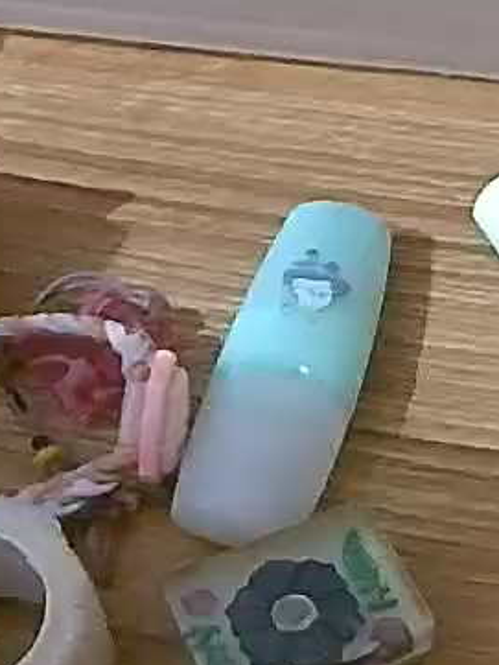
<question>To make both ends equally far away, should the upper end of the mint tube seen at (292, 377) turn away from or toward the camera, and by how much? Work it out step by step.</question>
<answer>Ends: upper (351, 203); lower (230, 549)
Axis, lower to upper (right, down, forward): x=0.30, y=-0.79, z=0.54
Result: Turn it 32 deg toward the camera</answer>
